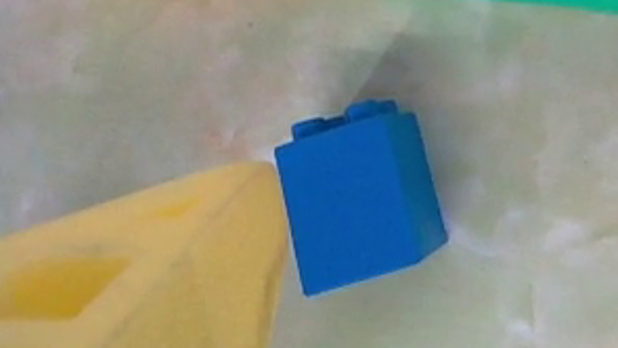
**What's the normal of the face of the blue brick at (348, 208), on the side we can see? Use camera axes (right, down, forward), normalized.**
[-0.37, 0.07, -0.93]

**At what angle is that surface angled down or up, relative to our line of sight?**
Down by 6 degrees.

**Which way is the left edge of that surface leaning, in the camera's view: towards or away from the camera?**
Away from the camera.

